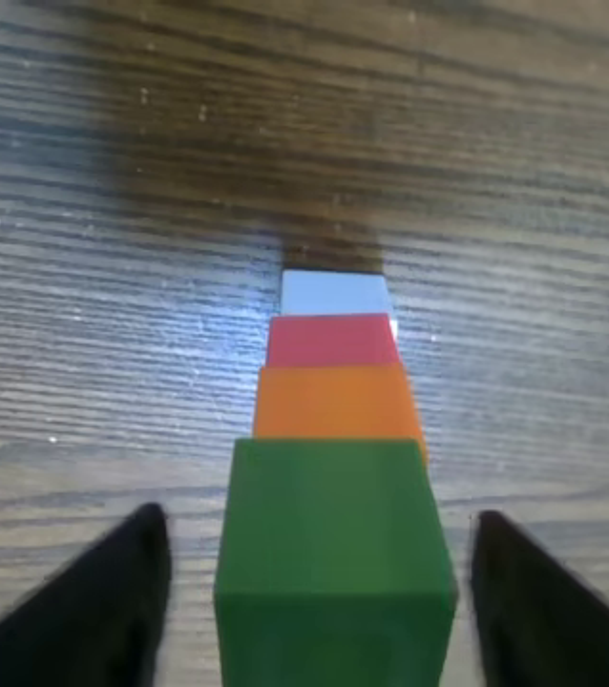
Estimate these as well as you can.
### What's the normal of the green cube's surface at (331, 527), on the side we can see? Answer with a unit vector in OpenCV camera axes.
(0.01, -0.89, -0.46)

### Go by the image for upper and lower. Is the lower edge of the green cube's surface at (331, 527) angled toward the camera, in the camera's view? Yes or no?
Yes

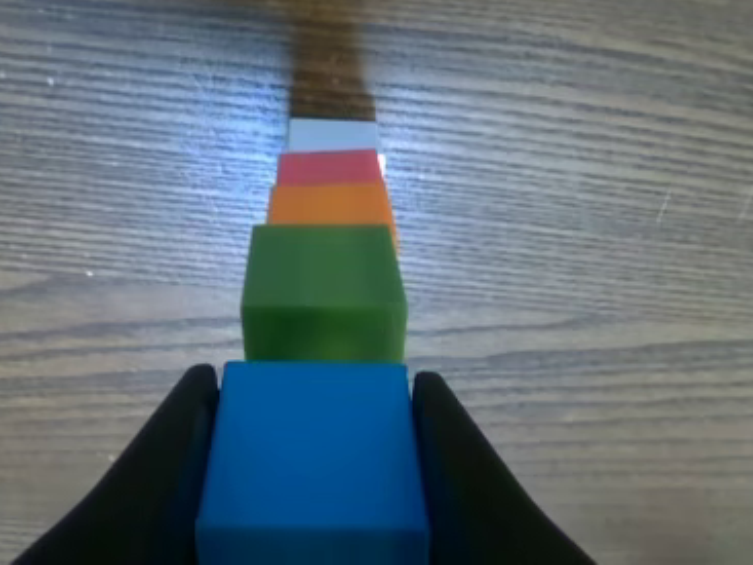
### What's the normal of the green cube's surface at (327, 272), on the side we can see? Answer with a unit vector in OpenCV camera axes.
(0.01, -0.72, -0.70)

